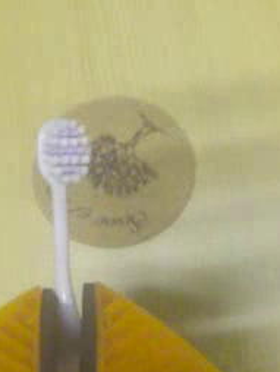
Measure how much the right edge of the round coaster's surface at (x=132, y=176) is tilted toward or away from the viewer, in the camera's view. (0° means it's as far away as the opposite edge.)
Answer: 8 deg toward the viewer
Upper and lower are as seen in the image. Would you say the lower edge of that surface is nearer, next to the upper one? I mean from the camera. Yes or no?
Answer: yes
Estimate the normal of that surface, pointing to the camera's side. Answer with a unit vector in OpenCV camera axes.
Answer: x=-0.11, y=-0.24, z=-0.96
